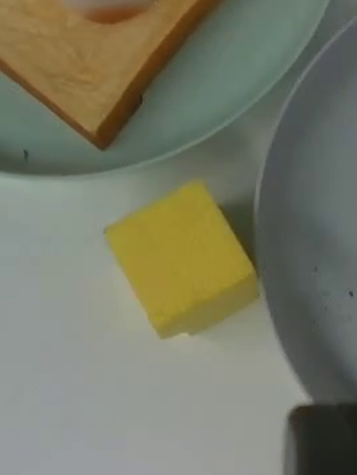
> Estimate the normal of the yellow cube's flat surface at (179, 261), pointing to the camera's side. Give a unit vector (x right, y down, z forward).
[-0.14, -0.25, -0.96]
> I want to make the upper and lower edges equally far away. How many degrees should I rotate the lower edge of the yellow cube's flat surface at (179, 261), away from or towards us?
Turn it 13° away from us.
